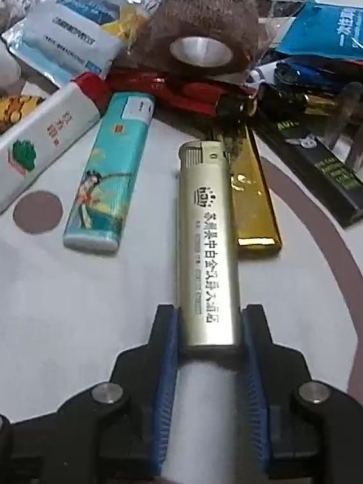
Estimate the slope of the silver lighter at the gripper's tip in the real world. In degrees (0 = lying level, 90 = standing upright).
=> 1 degree
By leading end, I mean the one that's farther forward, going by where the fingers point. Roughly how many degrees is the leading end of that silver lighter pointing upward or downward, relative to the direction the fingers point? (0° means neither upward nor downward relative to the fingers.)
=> 41 degrees up
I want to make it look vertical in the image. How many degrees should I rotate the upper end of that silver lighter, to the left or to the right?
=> turn it 3 degrees right
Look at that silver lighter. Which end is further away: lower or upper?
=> upper
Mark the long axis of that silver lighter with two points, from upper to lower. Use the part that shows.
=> <202, 139> and <213, 358>
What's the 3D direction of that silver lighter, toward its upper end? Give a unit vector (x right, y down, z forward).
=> (-0.01, -0.86, 0.51)
